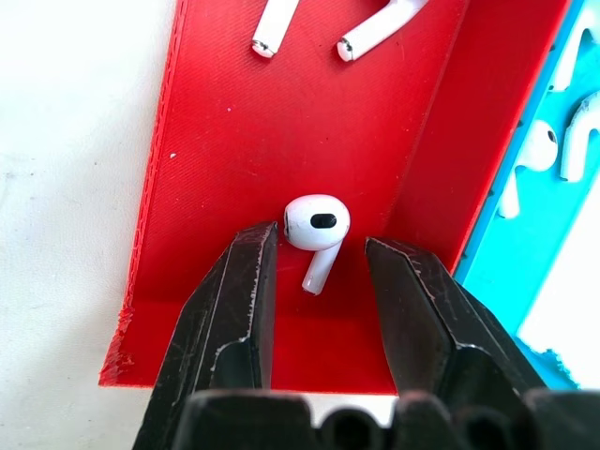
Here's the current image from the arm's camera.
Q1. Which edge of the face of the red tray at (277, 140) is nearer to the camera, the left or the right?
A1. the left edge

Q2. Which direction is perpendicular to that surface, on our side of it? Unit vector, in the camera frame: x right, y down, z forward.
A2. x=0.27, y=0.31, z=-0.91

